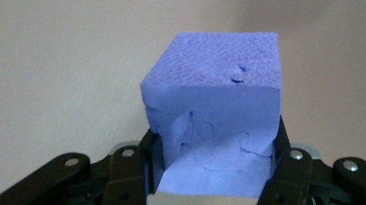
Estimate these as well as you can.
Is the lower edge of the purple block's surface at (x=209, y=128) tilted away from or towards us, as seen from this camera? Away.
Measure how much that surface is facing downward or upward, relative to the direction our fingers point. Down by 14°.
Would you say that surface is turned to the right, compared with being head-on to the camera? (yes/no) No.
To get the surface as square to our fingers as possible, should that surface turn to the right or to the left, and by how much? Turn it right by 4°.
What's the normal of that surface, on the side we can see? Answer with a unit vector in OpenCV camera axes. (-0.22, 0.55, -0.81)
